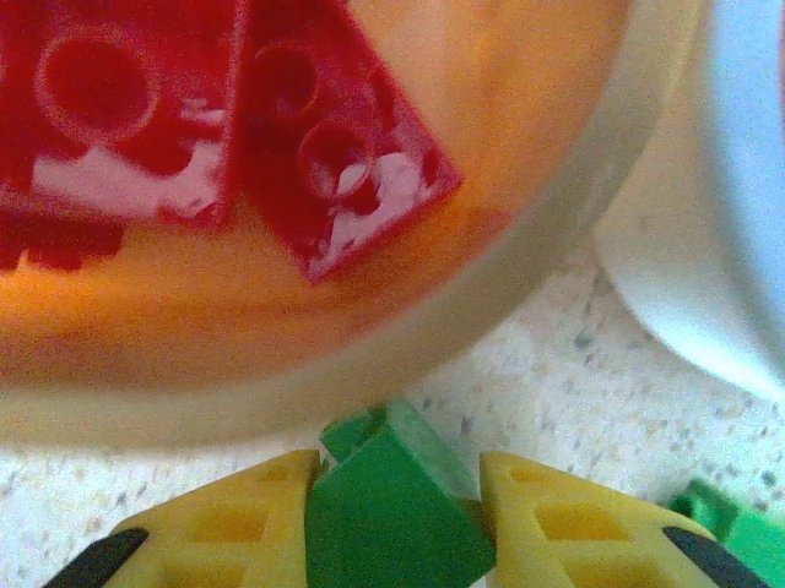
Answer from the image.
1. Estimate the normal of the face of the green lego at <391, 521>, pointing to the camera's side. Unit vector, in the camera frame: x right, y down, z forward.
[-0.07, -0.05, -1.00]
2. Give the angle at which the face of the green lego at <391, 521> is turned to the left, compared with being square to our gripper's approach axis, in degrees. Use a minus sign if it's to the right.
4
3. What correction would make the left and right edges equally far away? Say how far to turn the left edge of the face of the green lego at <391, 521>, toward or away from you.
turn it 5 deg toward me
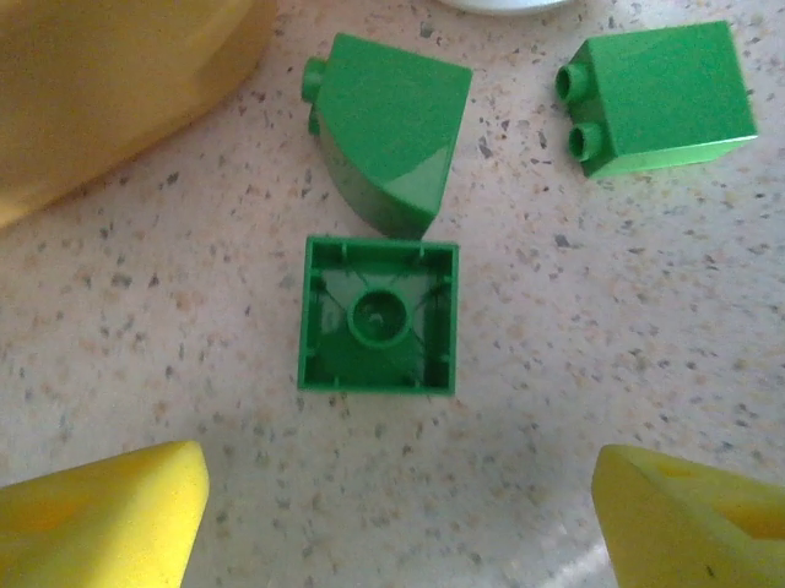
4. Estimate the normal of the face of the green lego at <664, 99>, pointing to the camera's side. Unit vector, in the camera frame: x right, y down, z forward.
[0.07, -0.12, -0.99]
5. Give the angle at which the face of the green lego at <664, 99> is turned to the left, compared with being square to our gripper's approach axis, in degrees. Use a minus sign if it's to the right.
-6
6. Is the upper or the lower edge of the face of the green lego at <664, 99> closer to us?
lower
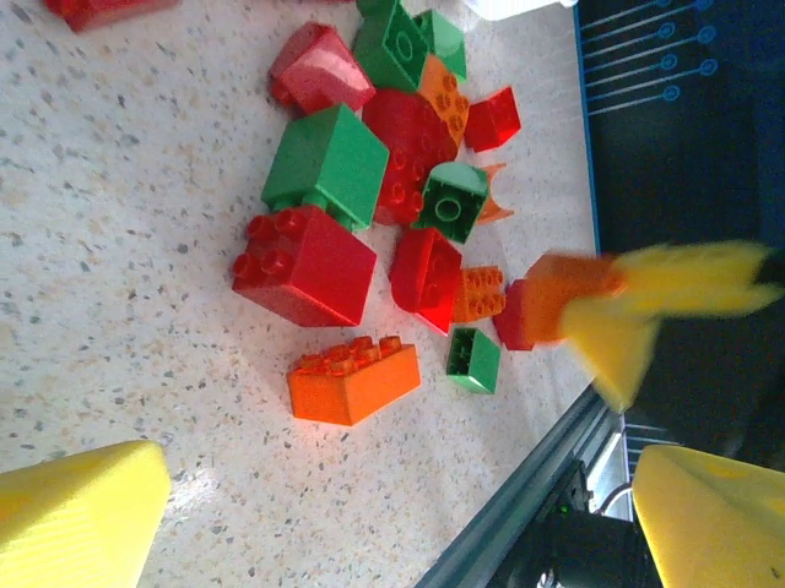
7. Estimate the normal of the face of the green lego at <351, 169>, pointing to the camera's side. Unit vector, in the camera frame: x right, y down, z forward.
[0.78, -0.04, -0.62]
